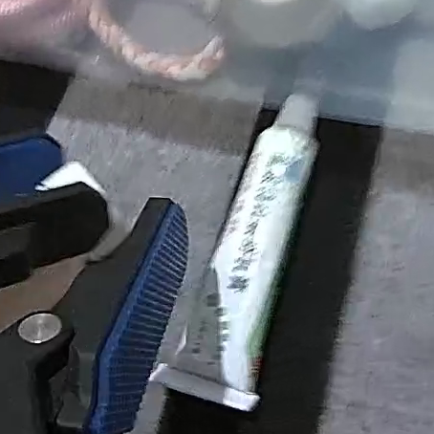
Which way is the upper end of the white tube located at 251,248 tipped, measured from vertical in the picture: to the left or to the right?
Right.

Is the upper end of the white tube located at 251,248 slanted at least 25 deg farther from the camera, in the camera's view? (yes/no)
No.

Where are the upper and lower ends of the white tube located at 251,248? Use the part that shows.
300,95 and 202,399

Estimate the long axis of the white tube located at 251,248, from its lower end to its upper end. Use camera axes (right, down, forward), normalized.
x=0.32, y=-0.91, z=0.27

